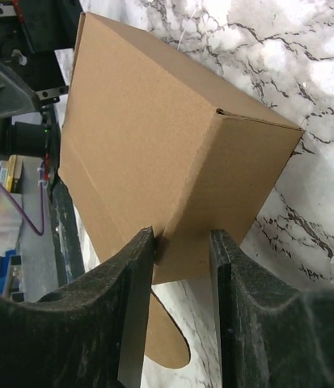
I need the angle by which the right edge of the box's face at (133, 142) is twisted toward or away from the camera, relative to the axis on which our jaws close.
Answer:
Toward the camera by 54°
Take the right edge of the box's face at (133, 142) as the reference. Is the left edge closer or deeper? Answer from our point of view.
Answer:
Deeper
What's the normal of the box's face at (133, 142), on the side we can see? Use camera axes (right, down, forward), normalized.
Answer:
(-0.85, 0.01, -0.53)
